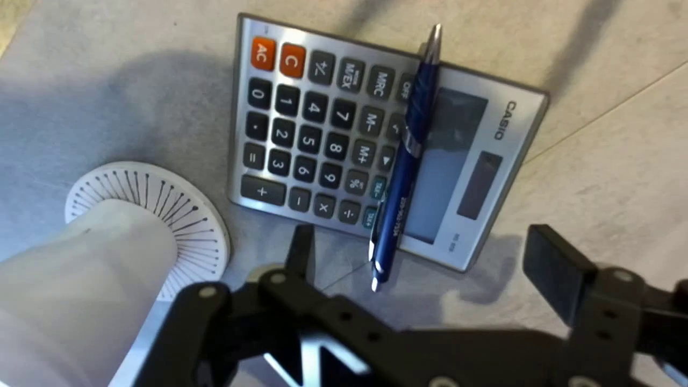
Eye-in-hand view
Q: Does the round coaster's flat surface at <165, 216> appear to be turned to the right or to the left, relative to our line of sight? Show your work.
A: Normal (right, down, forward): (-0.10, 0.47, -0.88)
Result: left
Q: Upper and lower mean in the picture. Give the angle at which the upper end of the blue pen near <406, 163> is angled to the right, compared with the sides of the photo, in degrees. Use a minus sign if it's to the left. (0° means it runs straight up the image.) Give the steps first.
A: Ends: upper <442, 24>; lower <374, 290>
Result: 14
